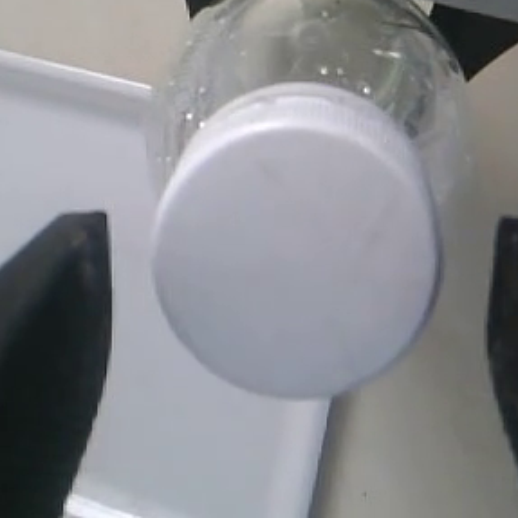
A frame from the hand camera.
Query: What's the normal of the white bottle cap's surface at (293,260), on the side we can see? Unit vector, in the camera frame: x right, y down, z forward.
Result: (-0.22, 0.29, -0.93)
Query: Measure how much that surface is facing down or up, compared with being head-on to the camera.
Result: Down by 17 degrees.
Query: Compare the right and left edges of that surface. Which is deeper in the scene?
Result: Left.
